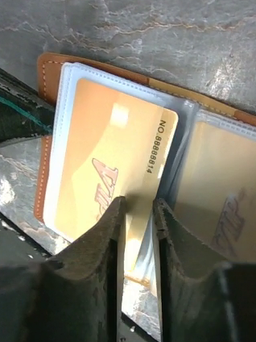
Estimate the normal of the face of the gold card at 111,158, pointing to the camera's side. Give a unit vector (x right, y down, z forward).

[-0.54, 0.24, -0.81]

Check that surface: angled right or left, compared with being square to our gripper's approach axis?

Left

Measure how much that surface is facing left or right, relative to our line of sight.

36 degrees left

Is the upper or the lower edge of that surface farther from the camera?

The lower edge

